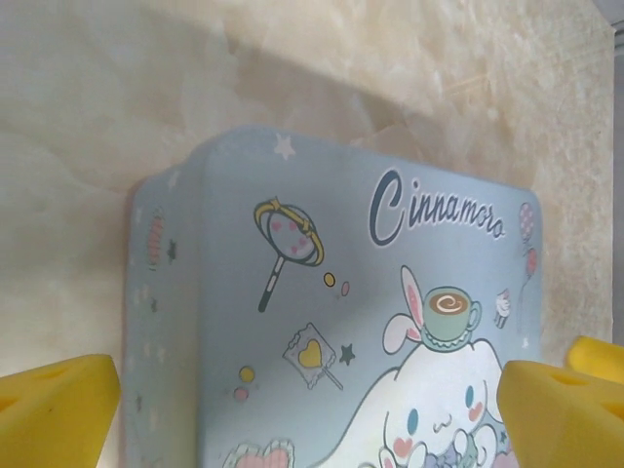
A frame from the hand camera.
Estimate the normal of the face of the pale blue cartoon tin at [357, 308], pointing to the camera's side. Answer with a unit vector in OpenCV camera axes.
(0.63, 0.00, -0.78)

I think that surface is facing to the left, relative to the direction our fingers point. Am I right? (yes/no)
no

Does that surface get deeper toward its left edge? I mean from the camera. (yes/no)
no

